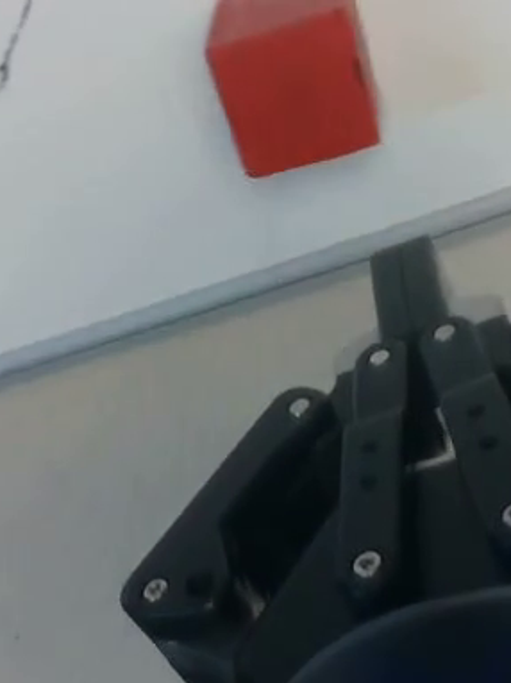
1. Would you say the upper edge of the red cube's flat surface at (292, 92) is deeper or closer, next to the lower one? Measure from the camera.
closer
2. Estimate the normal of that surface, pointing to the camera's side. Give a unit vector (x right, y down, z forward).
(-0.07, 0.58, -0.81)
